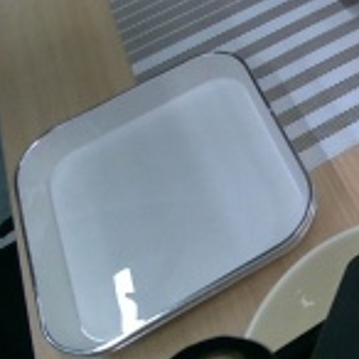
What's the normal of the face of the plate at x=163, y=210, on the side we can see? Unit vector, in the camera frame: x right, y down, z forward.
[-0.47, -0.44, -0.77]
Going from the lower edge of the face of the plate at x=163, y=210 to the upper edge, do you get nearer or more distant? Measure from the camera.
more distant
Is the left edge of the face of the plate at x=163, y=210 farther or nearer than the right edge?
farther
